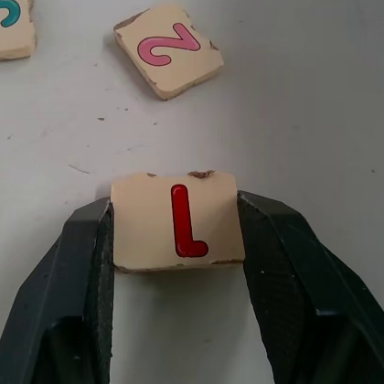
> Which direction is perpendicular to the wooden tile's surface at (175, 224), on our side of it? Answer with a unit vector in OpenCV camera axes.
x=0.10, y=-0.38, z=-0.92
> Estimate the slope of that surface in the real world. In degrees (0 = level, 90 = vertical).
3 degrees
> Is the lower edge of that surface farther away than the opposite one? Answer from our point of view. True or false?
False
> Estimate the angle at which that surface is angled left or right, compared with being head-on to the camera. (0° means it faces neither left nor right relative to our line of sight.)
4 degrees right
